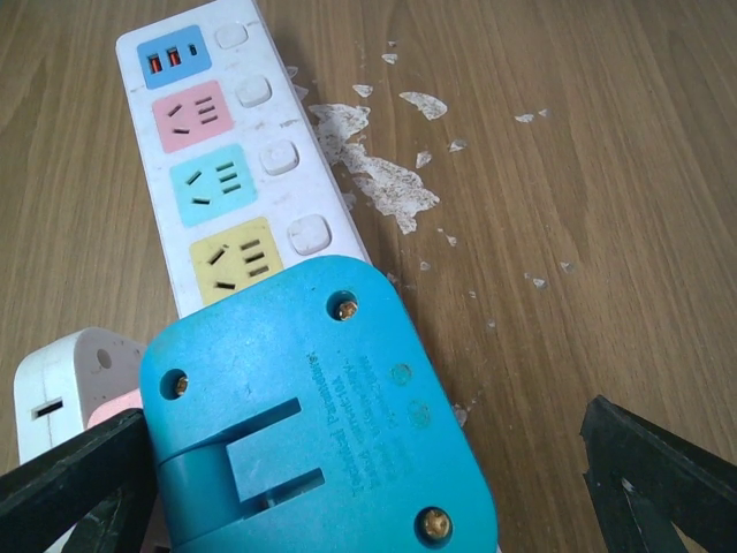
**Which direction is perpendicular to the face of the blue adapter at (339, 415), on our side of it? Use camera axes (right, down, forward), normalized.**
[-0.21, -0.35, -0.91]

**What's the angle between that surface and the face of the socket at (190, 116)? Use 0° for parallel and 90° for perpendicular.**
7°

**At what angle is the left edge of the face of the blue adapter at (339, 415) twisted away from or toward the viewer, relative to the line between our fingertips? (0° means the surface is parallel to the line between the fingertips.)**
12° away from the viewer

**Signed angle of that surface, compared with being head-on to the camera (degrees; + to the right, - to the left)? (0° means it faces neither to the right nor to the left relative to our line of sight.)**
-16

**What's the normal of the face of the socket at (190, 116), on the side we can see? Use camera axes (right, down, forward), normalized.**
[-0.10, -0.35, -0.93]

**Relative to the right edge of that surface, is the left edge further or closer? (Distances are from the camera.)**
further

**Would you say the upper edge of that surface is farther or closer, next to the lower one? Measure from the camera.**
farther

